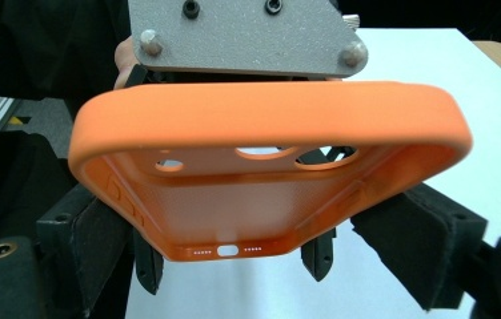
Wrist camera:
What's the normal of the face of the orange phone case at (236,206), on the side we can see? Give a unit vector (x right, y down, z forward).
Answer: x=0.10, y=0.89, z=-0.45
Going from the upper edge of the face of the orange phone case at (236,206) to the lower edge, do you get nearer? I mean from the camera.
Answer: no
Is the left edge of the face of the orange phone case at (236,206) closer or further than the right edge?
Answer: closer
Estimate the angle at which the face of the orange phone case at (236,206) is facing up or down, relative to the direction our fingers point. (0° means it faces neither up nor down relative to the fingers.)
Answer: down by 44 degrees
